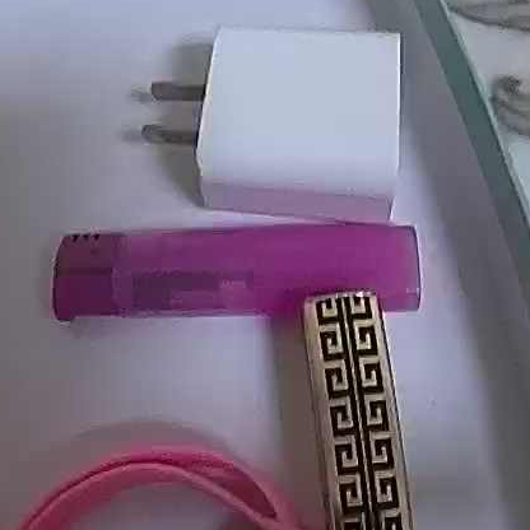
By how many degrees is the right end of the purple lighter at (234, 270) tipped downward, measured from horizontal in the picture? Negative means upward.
-5
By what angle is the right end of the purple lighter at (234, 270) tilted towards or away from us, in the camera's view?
8 degrees towards us
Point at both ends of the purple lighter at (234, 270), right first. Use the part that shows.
(419, 254) and (49, 287)
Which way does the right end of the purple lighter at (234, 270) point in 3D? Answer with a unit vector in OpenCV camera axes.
x=0.99, y=-0.09, z=-0.09
